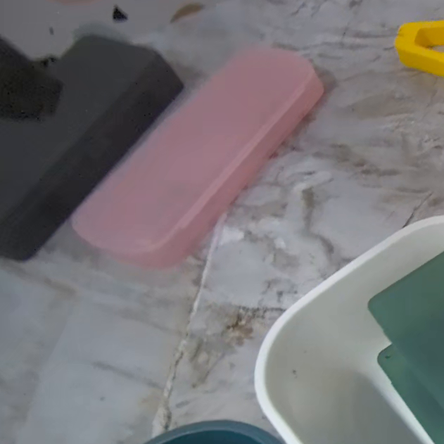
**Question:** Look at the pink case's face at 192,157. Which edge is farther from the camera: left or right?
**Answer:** the left edge

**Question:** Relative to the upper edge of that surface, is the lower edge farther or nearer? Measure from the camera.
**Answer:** nearer

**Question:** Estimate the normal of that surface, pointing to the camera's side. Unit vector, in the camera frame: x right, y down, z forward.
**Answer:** x=-0.51, y=-0.64, z=-0.57

